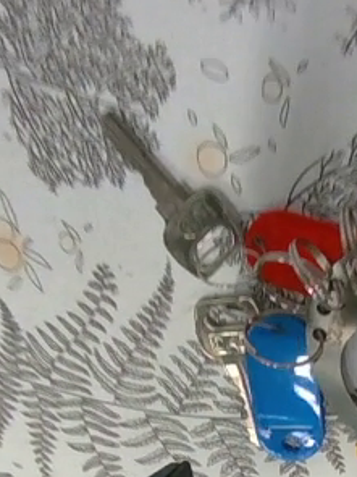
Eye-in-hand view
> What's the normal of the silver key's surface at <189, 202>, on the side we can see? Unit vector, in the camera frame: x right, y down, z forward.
x=-0.46, y=0.19, z=-0.87
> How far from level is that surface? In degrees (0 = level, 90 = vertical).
0°
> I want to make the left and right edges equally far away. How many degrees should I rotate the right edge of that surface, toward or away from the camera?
turn it away from the camera by 27°
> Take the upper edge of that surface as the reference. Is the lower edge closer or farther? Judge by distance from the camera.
farther
